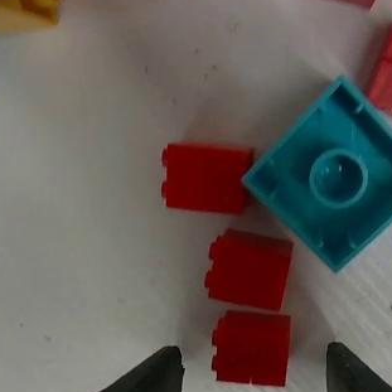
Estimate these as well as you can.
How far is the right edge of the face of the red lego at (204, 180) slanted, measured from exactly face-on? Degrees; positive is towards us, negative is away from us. 13
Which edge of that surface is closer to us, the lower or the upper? upper
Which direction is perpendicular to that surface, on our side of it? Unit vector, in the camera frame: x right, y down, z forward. [-0.24, 0.22, -0.95]
